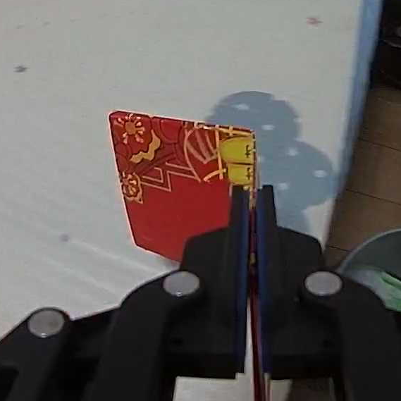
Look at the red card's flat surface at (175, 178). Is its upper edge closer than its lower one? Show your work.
Normal (right, down, forward): [-0.57, 0.47, -0.68]
Result: yes
